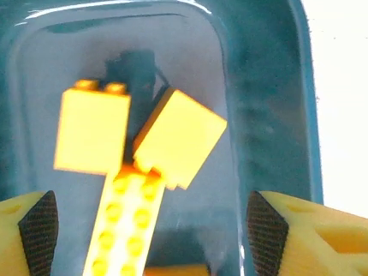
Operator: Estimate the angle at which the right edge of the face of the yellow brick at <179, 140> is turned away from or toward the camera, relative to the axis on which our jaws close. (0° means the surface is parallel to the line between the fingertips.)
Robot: 3 deg away from the camera
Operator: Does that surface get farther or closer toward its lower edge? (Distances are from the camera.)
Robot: farther
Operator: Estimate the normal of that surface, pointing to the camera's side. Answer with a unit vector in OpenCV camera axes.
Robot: [0.15, 0.21, -0.97]
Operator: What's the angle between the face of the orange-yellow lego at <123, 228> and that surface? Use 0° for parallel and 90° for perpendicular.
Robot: 2 deg
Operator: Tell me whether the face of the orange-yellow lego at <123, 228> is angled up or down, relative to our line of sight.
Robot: down
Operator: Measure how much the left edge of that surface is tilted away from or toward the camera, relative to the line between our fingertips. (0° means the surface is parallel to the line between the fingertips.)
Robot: 1 deg toward the camera
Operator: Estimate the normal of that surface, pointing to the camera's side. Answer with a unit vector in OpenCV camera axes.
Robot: [0.12, 0.19, -0.97]
